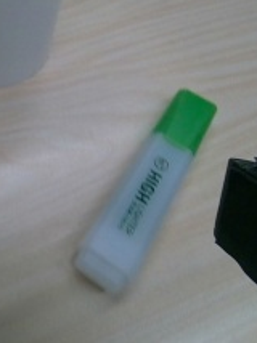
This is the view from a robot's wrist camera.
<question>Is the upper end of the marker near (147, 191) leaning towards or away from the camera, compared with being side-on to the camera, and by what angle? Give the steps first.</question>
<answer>Ends: upper (199, 94); lower (97, 285)
Axis, lower to upper (right, down, forward): (0.40, -0.70, 0.59)
Result: away from the camera by 38°</answer>
